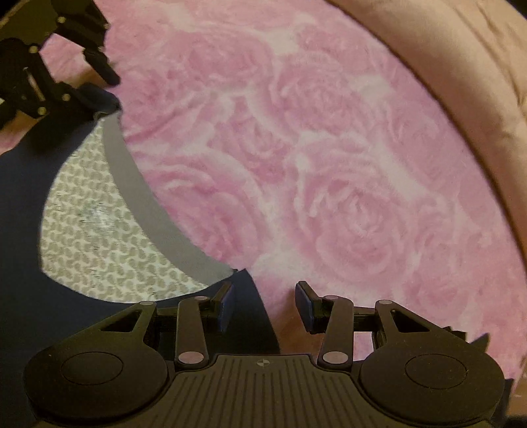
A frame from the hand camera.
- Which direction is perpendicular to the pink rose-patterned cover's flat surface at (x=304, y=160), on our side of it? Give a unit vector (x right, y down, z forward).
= x=0.18, y=-0.27, z=-0.95
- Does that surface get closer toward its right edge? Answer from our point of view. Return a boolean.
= false
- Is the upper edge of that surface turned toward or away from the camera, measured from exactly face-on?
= away from the camera
